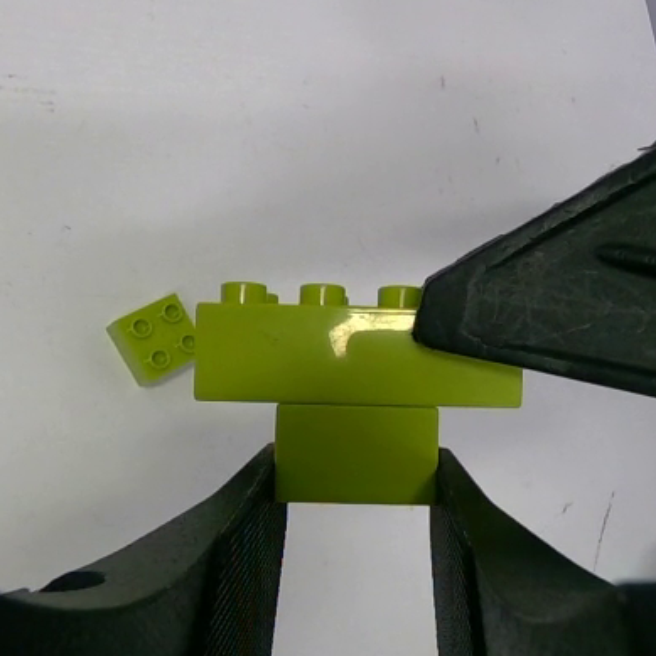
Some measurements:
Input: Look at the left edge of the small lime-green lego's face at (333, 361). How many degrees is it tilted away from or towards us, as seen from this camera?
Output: 1° away from us
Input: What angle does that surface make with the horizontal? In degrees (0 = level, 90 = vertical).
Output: 32°
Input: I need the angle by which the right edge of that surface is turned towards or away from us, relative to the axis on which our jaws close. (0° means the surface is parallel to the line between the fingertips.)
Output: 4° away from us
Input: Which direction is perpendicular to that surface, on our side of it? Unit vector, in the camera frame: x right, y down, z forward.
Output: x=-0.02, y=-0.02, z=-1.00
